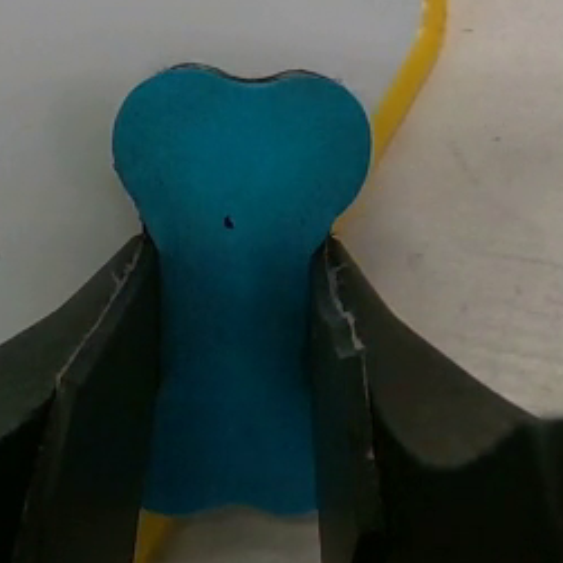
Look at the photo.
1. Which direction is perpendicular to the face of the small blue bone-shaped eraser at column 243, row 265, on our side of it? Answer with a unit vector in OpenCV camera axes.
x=0.06, y=0.39, z=-0.92
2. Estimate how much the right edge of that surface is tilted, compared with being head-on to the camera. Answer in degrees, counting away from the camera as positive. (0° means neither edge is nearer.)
1
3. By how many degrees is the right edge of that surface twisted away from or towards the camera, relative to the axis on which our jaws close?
away by 3°
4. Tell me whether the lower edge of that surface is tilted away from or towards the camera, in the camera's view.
away
